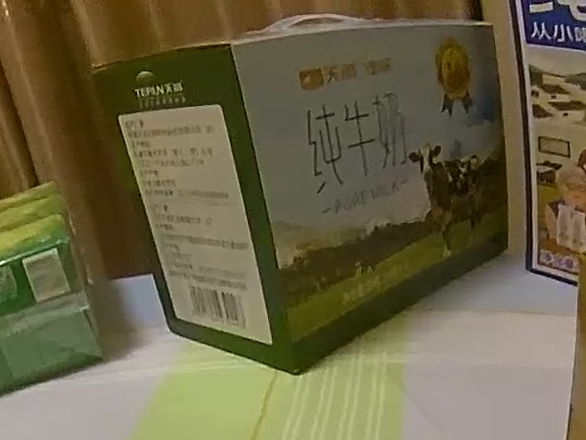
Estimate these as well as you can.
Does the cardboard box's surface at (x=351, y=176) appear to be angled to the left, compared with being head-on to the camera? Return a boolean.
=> False
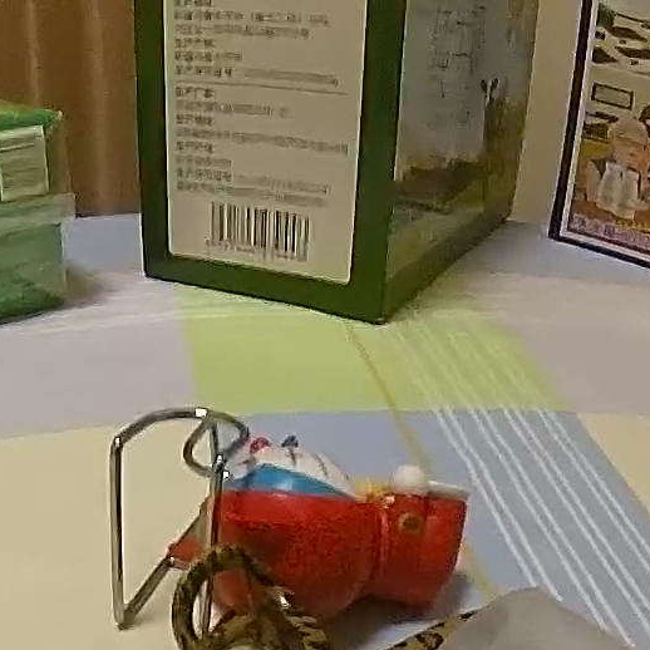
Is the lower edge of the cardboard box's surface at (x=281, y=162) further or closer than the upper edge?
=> Further
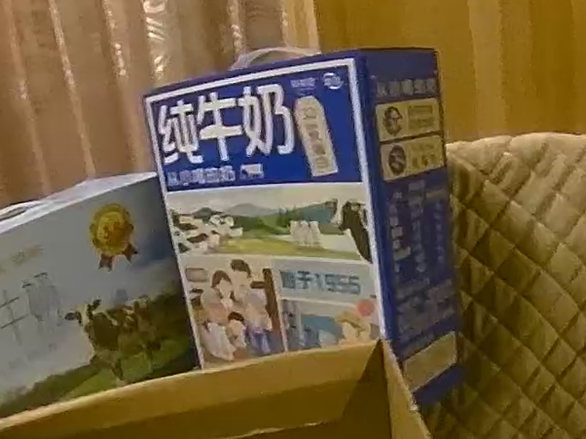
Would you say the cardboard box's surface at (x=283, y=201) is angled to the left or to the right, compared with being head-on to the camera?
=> To the left
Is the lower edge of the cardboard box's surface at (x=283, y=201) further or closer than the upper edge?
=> Further
